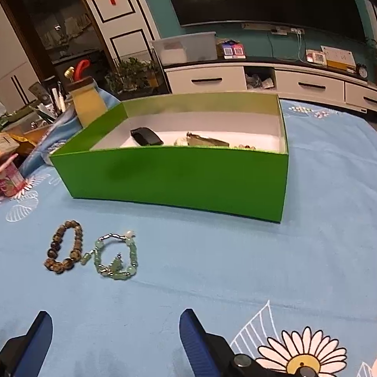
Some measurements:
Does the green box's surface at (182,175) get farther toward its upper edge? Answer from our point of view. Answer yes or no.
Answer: no
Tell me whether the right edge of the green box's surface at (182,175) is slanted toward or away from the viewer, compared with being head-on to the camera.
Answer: toward the viewer
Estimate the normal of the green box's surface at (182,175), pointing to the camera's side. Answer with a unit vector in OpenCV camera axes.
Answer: x=-0.30, y=0.60, z=-0.74
